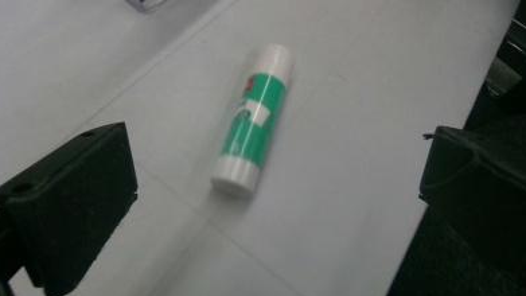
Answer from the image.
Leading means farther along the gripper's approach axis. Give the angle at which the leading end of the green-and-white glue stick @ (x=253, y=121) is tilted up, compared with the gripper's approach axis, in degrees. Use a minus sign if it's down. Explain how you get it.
Ends: upper (x=280, y=45); lower (x=228, y=193)
Axis, lower to upper (right, down, forward): [0.28, -0.87, 0.42]
Fingers: [-0.02, -0.26, 0.97]
Result: 50
